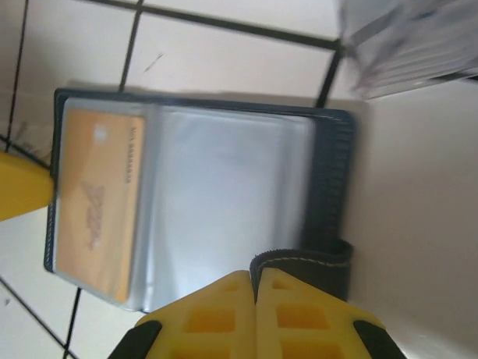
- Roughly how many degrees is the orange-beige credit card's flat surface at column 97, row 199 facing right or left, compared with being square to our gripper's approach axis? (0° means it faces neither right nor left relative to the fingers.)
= 30 degrees left.
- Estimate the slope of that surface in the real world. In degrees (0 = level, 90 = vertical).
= 0 degrees.
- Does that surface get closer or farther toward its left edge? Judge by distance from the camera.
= Farther.
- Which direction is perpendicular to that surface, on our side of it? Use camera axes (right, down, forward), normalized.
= x=-0.51, y=0.06, z=-0.86
